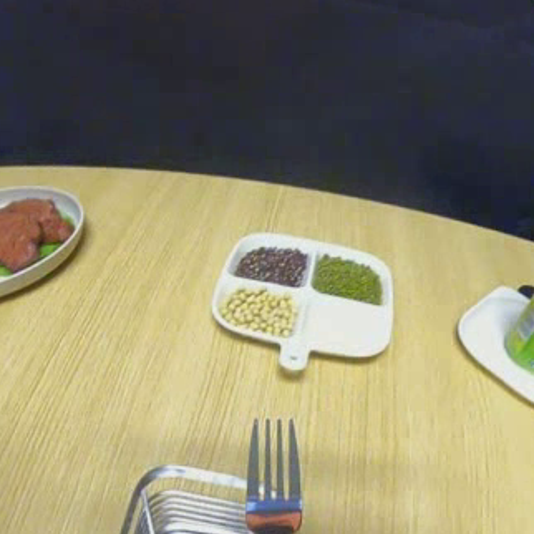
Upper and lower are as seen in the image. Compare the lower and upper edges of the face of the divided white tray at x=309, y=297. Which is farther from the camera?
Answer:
Upper
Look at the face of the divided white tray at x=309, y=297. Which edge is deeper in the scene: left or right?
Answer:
Right
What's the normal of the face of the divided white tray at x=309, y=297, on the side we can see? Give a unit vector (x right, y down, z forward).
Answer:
(0.12, -0.78, -0.62)
